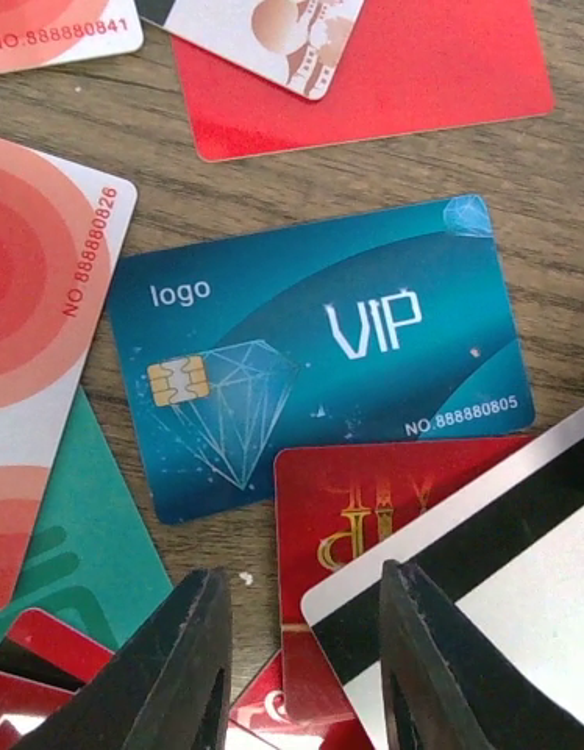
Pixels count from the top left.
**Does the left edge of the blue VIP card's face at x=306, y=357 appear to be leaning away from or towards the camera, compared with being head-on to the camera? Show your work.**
Normal (right, down, forward): (0.18, -0.08, -0.98)
Result: towards the camera

